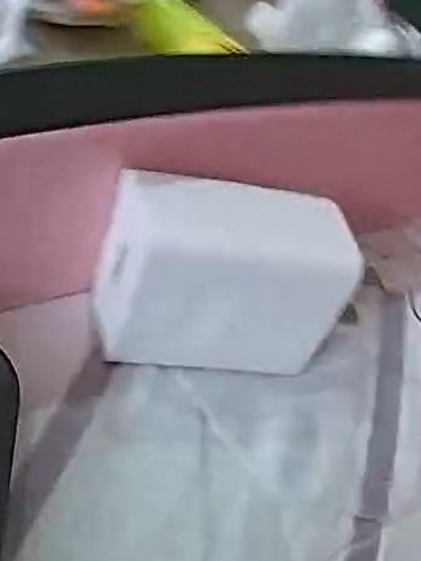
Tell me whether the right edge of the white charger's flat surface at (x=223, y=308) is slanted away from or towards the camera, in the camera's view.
away
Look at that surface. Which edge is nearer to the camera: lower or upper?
the upper edge
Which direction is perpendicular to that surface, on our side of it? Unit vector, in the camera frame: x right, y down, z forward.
x=0.22, y=0.68, z=-0.70
